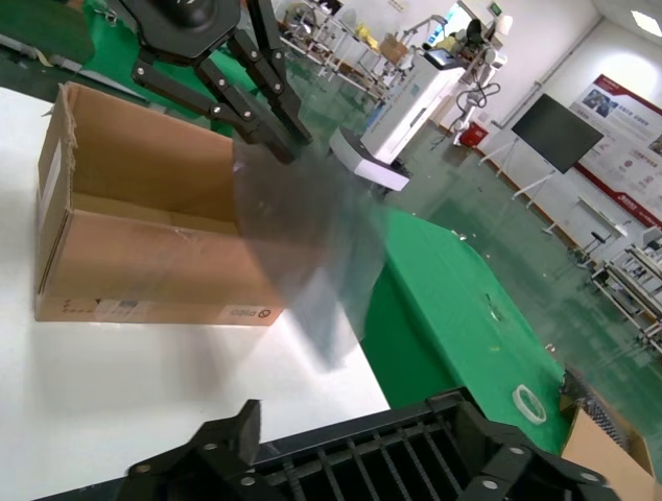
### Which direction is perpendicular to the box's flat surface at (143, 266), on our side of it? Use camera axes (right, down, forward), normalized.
[0.38, 0.72, -0.58]

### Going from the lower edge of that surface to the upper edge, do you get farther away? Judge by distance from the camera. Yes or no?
No

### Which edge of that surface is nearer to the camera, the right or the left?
Left

